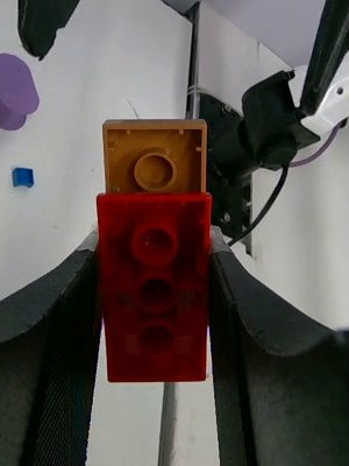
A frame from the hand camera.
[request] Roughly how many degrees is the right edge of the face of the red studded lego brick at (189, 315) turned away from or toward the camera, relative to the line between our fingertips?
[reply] 2° away
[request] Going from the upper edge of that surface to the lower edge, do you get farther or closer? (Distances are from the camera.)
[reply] Farther
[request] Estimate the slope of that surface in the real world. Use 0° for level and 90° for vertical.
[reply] 56°
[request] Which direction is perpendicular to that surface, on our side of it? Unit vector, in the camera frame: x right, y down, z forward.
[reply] (0.02, 0.40, -0.92)
